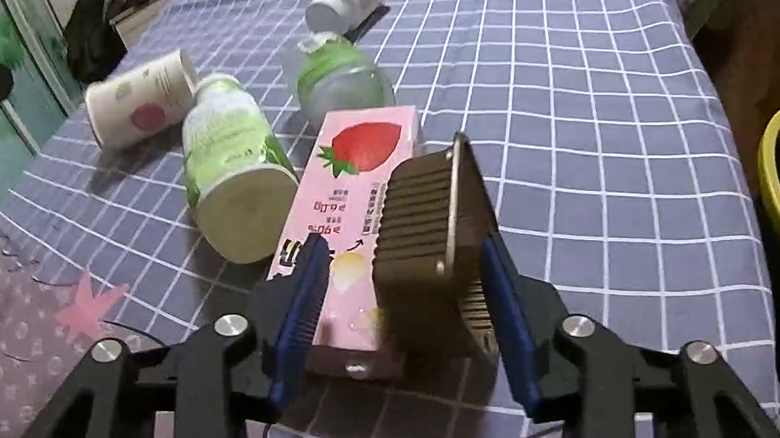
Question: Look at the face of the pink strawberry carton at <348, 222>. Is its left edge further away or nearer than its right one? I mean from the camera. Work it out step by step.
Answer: Normal (right, down, forward): x=-0.20, y=-0.60, z=-0.78
Result: Further away

